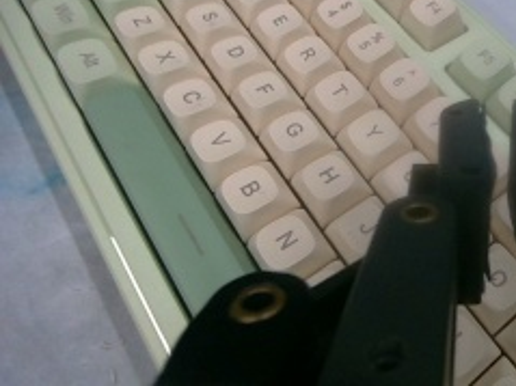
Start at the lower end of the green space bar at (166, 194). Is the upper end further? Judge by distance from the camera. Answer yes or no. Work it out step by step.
Ends: upper (106, 85); lower (223, 296)
Axis, lower to upper (right, down, forward): x=-0.46, y=-0.74, z=0.49
Result: Yes
